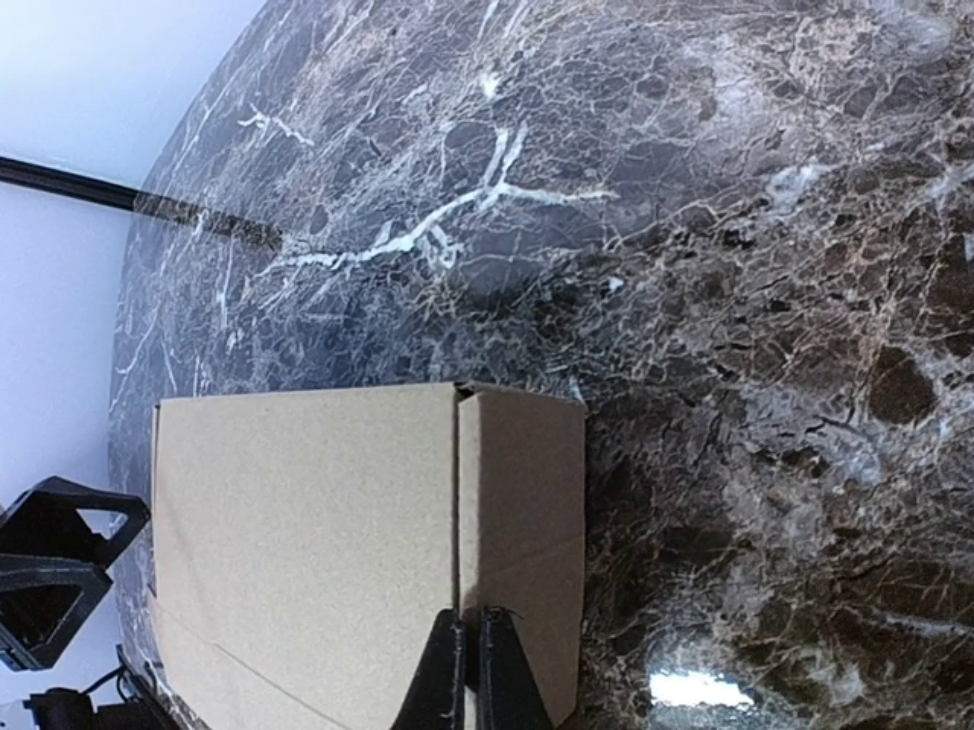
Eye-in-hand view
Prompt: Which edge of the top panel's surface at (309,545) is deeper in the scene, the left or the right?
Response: The left edge

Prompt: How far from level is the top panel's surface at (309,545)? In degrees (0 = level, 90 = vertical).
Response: 4 degrees

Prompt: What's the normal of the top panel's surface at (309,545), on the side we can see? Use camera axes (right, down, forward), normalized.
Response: x=-0.59, y=-0.12, z=-0.80

